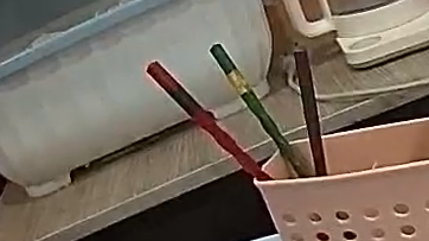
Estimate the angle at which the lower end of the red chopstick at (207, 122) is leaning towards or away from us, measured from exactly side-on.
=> away by 10°
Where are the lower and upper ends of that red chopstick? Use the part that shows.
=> (266, 182) and (149, 62)
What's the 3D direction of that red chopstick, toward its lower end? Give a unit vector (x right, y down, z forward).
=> x=0.69, y=0.70, z=0.18
